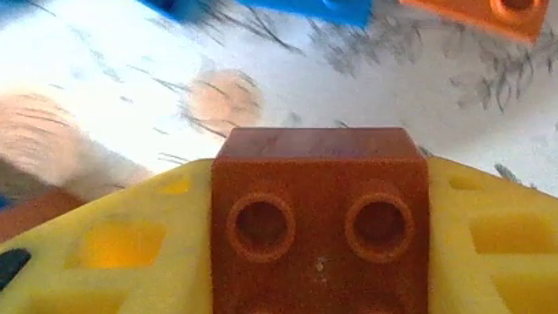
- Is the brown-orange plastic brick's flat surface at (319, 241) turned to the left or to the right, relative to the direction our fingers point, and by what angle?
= 2° to the left
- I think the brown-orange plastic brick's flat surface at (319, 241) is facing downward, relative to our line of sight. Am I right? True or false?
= true
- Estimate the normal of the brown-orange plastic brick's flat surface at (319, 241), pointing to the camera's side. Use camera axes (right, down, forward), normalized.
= (-0.09, 0.24, -0.97)
